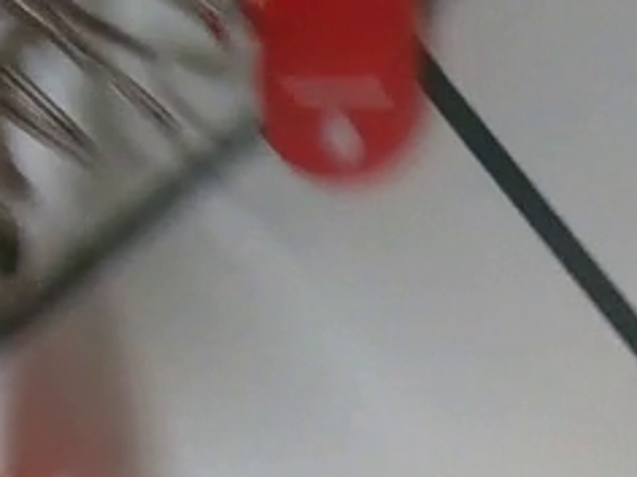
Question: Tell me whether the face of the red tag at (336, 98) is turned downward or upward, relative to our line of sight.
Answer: upward

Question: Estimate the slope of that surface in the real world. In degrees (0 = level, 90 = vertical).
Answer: 4 degrees

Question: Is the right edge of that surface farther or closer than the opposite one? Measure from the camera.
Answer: closer

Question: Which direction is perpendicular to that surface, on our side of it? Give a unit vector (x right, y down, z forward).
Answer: (-0.42, -0.27, -0.86)

